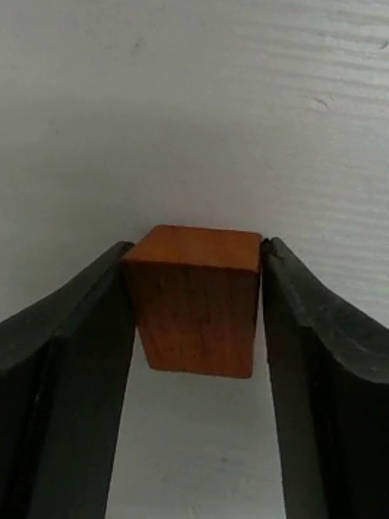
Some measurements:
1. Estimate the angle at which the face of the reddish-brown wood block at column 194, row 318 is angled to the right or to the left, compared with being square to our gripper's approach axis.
5° left
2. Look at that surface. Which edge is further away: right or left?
left
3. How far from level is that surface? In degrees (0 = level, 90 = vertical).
31°
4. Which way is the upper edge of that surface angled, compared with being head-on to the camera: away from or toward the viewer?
toward
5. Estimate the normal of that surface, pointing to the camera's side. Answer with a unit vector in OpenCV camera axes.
x=-0.12, y=0.70, z=-0.70
